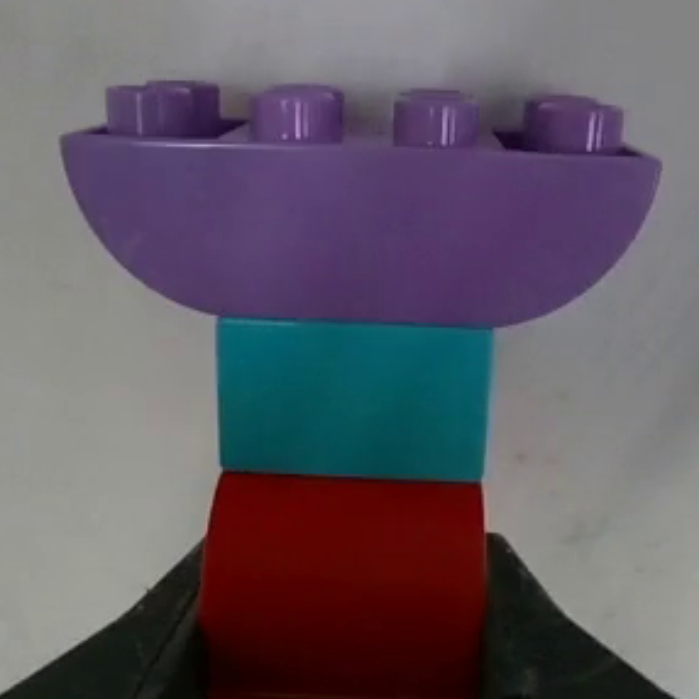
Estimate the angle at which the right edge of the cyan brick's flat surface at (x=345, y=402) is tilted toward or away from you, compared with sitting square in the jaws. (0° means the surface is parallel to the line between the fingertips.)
3° toward.
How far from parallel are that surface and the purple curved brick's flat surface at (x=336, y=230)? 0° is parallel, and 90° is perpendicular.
3°.
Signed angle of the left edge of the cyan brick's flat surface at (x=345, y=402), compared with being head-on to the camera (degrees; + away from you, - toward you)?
6
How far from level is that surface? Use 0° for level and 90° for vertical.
10°.
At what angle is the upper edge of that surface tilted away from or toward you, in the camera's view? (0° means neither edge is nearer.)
26° toward.
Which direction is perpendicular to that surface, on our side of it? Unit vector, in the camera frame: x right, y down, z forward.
x=-0.08, y=0.38, z=-0.92
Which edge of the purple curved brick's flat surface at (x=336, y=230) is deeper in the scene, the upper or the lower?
Lower.
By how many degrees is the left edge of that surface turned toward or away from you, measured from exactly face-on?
5° away.
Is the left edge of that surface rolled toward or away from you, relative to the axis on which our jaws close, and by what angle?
2° away.
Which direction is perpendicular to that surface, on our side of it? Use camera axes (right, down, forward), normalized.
x=-0.07, y=0.43, z=-0.90
